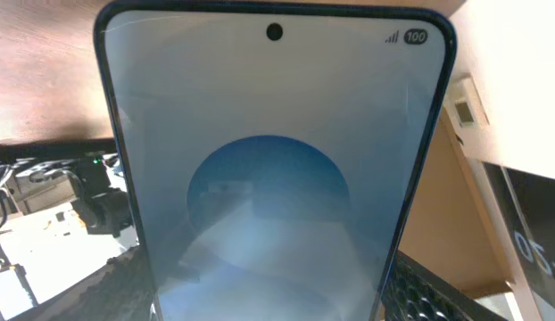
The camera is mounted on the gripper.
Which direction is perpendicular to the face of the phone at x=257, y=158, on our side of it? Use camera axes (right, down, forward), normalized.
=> [0.00, 0.39, -0.92]
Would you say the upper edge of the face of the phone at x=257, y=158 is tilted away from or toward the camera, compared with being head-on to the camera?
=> toward the camera
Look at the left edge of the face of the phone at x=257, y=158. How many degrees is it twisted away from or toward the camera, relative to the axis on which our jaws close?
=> 0 degrees
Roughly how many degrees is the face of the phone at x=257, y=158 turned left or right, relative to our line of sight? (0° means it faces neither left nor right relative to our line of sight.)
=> left by 4 degrees
